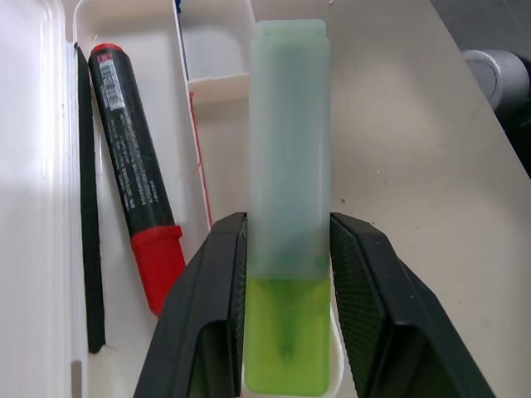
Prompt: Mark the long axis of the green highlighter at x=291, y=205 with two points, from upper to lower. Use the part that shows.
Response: x=292, y=20 and x=290, y=394

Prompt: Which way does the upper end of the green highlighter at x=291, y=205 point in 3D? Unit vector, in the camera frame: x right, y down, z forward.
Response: [0.01, -1.00, 0.08]

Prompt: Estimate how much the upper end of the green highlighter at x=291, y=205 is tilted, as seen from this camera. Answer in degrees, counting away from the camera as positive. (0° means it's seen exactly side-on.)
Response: 5

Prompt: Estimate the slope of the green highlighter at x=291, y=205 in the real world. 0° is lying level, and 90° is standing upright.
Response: 14°

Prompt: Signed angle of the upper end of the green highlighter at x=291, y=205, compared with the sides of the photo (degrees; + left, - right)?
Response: 0

